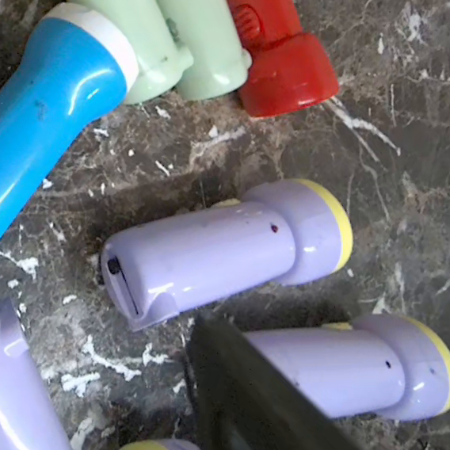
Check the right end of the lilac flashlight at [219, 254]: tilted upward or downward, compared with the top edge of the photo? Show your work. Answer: Ends: right [347, 216]; left [106, 288]
Result: upward
